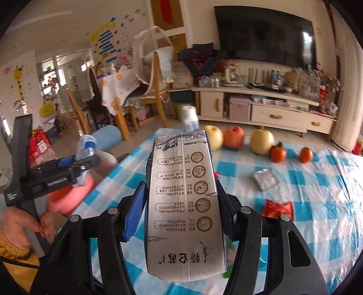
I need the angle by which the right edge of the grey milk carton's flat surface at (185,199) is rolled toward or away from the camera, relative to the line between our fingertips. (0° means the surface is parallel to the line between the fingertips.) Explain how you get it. Normal (right, down, forward): x=-0.16, y=-0.64, z=-0.75
Line between the fingertips: x=1.00, y=0.00, z=0.02
Result: 10° toward the camera.
